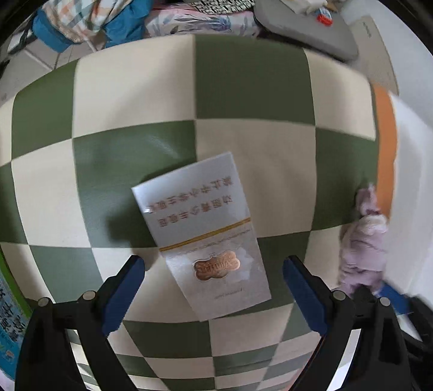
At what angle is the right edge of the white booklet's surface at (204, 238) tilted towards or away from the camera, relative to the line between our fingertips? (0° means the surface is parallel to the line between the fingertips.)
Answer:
7 degrees away from the camera
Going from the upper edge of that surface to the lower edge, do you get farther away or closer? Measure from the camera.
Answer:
farther away
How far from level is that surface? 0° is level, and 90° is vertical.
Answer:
0 degrees
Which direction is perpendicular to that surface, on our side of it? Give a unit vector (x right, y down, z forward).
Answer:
(0.15, 0.22, -0.96)
